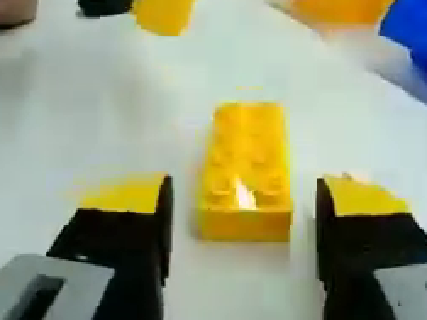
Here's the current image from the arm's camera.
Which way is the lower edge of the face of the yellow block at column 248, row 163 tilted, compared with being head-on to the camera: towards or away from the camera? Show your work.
Normal (right, down, forward): x=-0.07, y=-0.70, z=-0.71
Result: towards the camera
